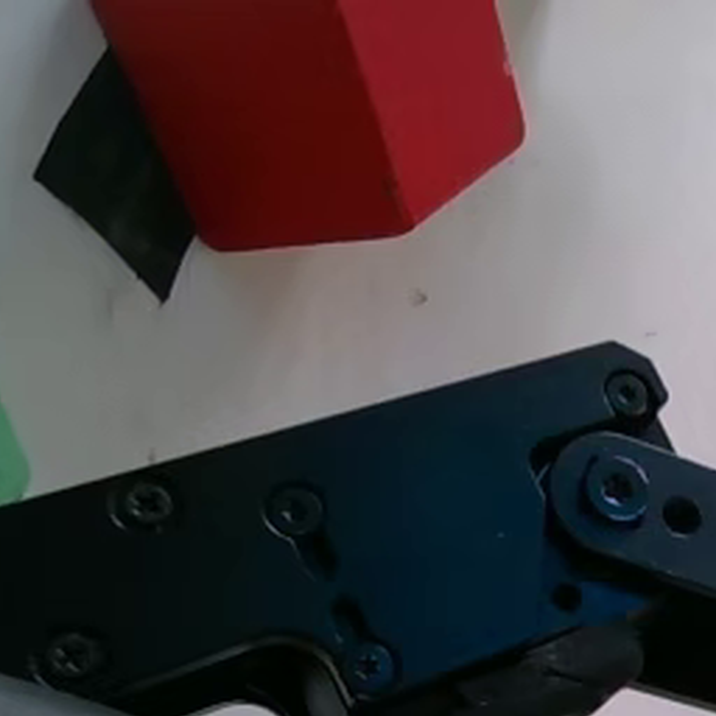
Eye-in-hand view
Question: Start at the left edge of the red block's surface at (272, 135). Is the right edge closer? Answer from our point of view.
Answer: yes

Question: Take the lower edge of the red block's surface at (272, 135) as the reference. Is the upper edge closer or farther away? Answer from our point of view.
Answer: closer

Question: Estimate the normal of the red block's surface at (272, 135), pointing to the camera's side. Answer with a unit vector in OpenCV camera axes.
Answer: x=-0.54, y=0.50, z=-0.68

